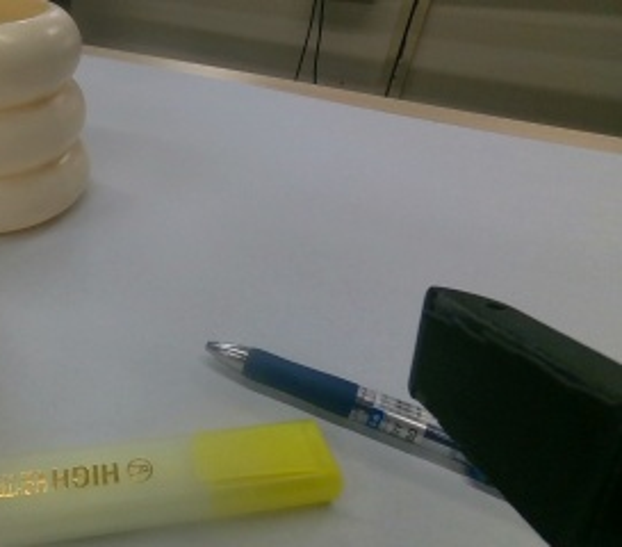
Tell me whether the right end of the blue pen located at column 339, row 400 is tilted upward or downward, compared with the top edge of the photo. downward
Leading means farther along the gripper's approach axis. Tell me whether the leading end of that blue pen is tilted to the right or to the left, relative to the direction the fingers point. to the left
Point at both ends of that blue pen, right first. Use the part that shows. column 508, row 473 and column 208, row 343
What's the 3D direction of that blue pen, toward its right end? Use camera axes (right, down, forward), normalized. (0.94, 0.35, -0.07)
